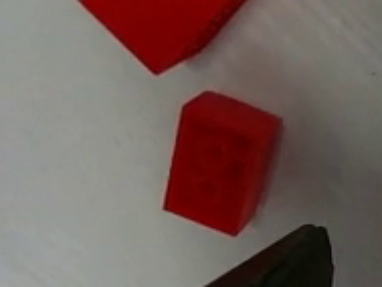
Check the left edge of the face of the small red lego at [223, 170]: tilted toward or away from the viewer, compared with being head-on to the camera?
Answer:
away
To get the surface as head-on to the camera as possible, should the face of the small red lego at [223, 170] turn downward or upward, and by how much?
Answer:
turn it 26° up
